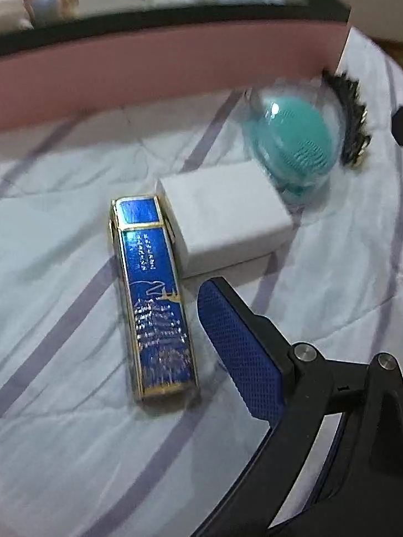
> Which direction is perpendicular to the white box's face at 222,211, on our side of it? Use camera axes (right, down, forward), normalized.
x=0.23, y=-0.41, z=-0.88
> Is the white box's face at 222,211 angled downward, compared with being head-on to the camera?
No.
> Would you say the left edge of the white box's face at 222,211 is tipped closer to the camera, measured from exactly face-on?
Yes.
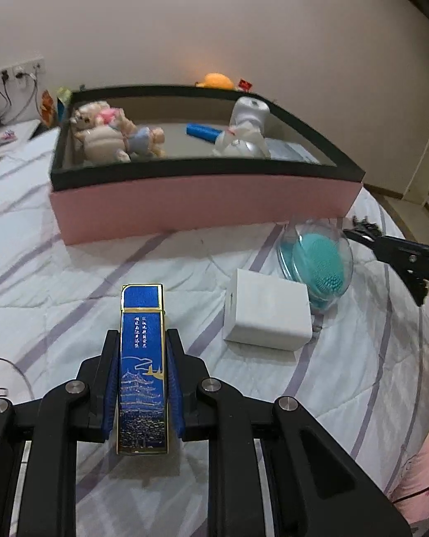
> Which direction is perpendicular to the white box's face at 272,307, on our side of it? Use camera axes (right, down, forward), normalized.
x=0.23, y=-0.61, z=-0.76
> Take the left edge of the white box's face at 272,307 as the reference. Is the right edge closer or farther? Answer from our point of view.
Farther.
